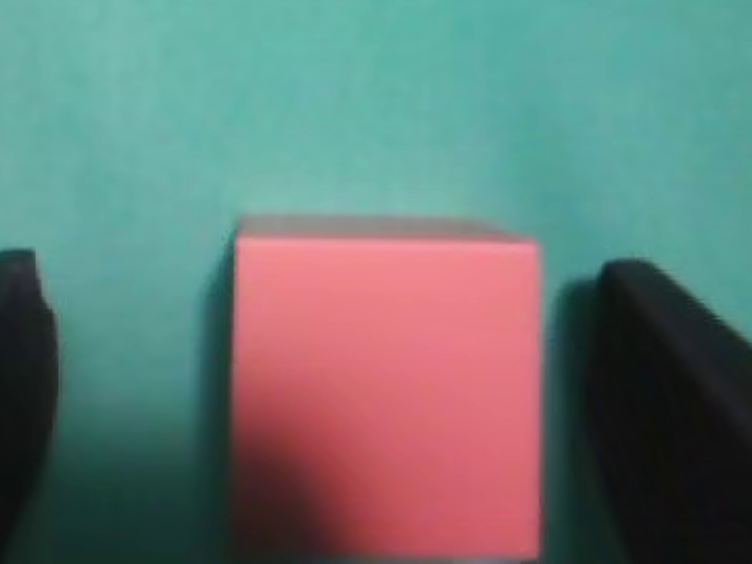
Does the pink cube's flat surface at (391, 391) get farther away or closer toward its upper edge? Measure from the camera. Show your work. Normal (right, down, forward): x=0.12, y=0.14, z=-0.98
Result: closer
